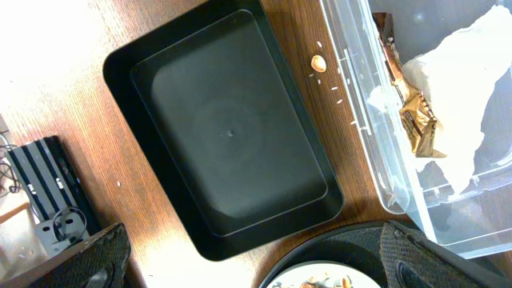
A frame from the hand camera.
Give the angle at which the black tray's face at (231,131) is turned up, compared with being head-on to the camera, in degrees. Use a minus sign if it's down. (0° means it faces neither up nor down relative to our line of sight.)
-9
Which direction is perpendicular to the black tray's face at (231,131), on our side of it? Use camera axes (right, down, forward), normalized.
[-0.05, 0.20, -0.98]
